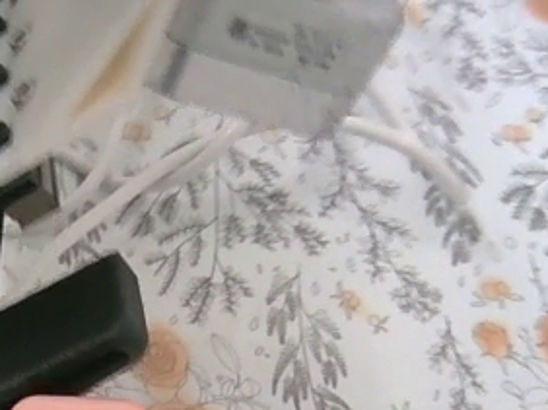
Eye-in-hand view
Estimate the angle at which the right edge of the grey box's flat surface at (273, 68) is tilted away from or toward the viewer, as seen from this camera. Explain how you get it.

Normal (right, down, forward): [0.27, 0.44, -0.86]
Result: away by 16 degrees

